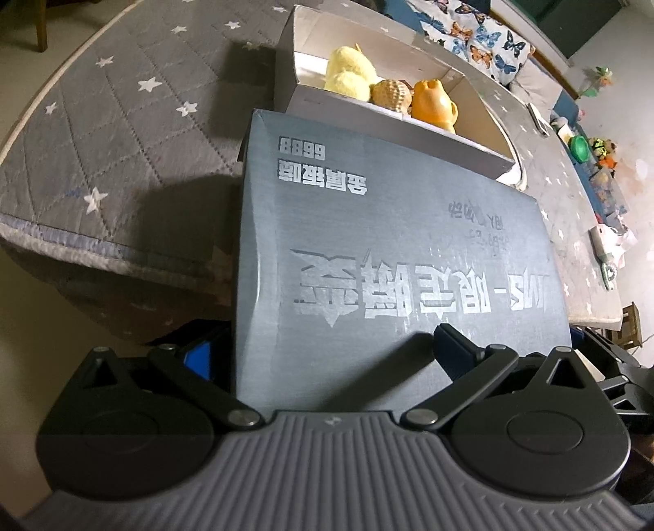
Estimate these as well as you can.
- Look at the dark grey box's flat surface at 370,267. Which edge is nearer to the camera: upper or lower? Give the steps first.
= Normal (right, down, forward): (0.37, -0.27, -0.89)
Result: the lower edge
